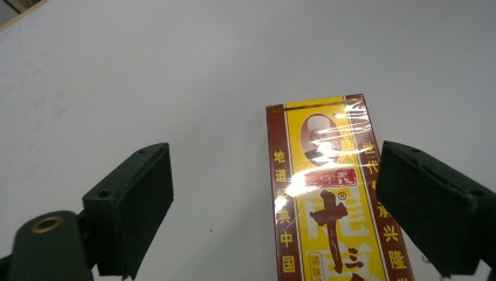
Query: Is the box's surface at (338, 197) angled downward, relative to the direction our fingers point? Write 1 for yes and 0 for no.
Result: 0
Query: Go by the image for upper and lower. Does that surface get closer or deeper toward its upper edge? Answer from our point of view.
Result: deeper
